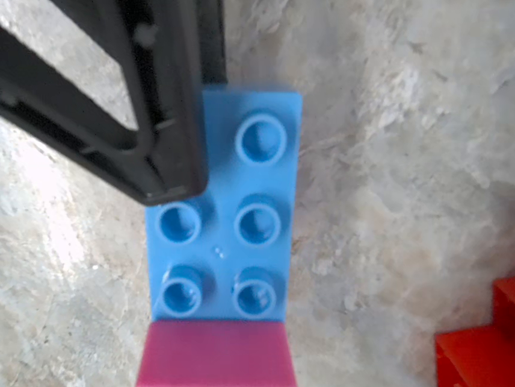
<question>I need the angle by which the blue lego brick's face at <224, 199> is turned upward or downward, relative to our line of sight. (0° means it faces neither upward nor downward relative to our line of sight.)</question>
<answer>20° downward</answer>
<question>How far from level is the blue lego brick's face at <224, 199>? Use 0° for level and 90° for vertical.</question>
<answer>0°</answer>
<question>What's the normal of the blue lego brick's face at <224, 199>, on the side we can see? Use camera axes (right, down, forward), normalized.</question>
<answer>[0.05, 0.33, -0.94]</answer>
